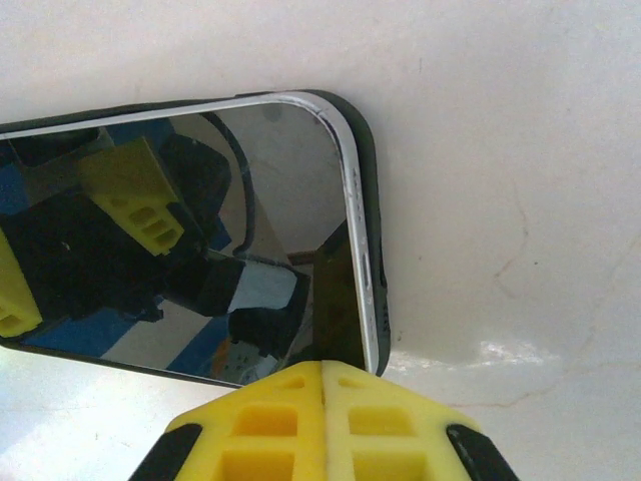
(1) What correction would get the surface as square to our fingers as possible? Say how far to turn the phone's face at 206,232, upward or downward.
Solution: Turn it down by 5 degrees.
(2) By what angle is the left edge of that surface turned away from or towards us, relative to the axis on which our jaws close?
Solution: Away by 18 degrees.
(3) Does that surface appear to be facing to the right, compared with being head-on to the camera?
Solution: No.
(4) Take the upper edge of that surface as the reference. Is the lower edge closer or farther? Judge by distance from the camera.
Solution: Farther.
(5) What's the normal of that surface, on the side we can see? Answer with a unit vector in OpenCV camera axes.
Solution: [-0.31, 0.35, -0.88]
